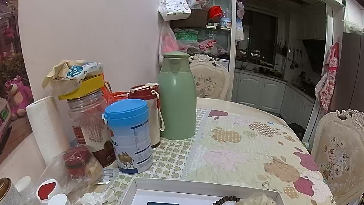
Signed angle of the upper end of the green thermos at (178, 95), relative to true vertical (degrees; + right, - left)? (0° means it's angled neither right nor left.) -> -4
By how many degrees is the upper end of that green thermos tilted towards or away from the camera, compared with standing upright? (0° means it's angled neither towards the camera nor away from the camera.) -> 7° away from the camera.
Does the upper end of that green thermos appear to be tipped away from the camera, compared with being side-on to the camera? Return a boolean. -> False
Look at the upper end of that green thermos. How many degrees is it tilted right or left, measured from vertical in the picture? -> 5° left.
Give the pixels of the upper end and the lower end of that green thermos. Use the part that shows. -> (173, 51) and (182, 139)
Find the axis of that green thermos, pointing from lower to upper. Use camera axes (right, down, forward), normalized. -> x=-0.07, y=-0.98, z=-0.19
